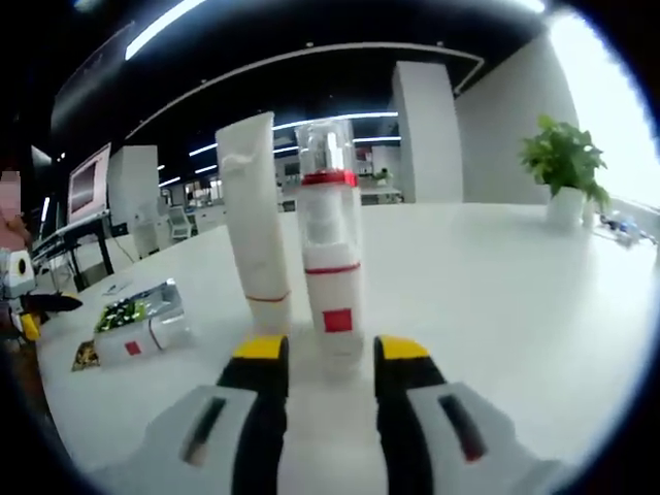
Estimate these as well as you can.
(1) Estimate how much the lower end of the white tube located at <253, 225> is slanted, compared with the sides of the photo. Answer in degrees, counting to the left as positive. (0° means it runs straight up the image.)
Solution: -9
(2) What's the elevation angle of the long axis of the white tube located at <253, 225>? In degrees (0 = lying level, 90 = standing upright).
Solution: 87 deg
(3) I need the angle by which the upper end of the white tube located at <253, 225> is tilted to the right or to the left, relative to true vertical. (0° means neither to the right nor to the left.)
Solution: 0 deg
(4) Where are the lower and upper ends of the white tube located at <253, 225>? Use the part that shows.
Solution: <277, 334> and <241, 115>
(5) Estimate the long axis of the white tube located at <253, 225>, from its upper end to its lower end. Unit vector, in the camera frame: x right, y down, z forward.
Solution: (0.11, 0.96, 0.24)
